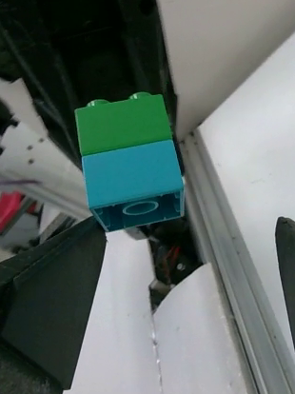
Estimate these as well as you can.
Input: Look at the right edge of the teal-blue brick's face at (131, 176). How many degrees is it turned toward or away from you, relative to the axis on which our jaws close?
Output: 3 degrees away from me.
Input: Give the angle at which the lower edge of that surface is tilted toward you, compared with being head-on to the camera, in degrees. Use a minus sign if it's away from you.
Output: 20
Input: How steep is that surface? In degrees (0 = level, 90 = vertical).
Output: 49 degrees.
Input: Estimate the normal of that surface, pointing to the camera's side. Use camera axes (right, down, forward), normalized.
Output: [-0.10, -0.29, -0.95]
